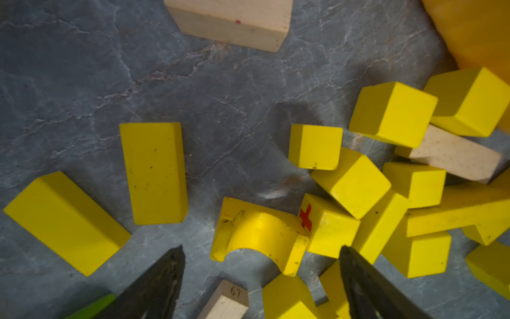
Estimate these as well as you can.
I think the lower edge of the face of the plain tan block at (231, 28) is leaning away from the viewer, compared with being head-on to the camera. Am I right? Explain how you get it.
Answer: Normal (right, down, forward): [-0.14, 0.97, 0.18]
Result: yes
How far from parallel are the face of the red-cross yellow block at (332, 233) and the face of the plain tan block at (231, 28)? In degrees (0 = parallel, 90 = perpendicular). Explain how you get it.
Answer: Normal (right, down, forward): [0.08, 0.22, -0.97]
Other normal: [-0.14, 0.97, 0.18]
Result: 88 deg
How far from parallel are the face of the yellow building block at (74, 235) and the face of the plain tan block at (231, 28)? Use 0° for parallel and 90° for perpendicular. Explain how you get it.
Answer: Normal (right, down, forward): [0.10, 0.22, -0.97]
Other normal: [-0.14, 0.97, 0.18]
Result: 88 deg
